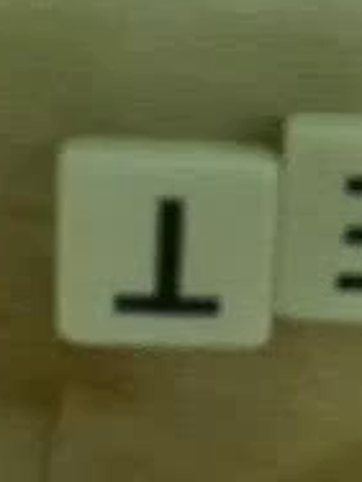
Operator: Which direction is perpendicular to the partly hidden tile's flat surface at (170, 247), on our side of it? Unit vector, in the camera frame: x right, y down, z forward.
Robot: x=0.00, y=0.44, z=-0.90
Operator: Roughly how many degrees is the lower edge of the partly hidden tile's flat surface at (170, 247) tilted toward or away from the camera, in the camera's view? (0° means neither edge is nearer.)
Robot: 26° away from the camera
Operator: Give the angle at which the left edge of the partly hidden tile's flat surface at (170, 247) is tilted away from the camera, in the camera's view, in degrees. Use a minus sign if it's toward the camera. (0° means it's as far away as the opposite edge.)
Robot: 0
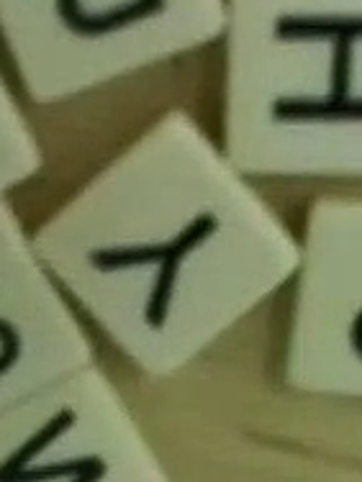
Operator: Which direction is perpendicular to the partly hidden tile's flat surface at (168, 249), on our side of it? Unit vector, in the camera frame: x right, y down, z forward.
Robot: x=0.01, y=0.32, z=-0.95
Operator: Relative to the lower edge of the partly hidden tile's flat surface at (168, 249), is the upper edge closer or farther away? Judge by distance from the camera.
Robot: Closer
